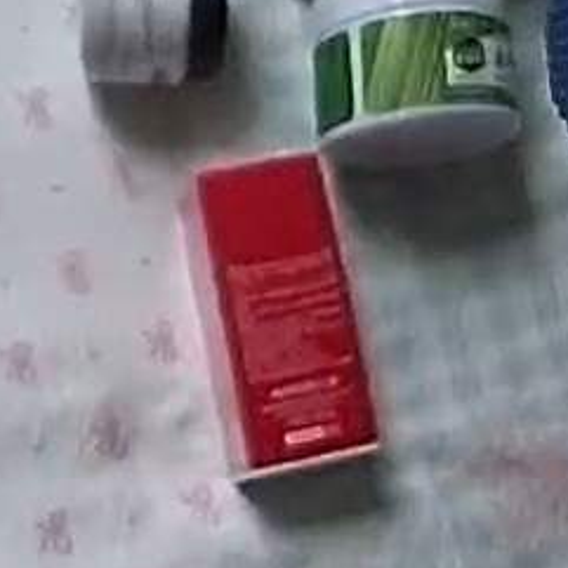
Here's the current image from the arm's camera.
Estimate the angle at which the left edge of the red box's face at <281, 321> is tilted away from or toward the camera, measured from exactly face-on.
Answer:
11 degrees toward
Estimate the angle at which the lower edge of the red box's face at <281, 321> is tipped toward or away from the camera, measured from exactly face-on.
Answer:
9 degrees toward
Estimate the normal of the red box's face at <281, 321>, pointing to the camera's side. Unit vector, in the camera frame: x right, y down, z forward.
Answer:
[0.19, -0.17, -0.97]
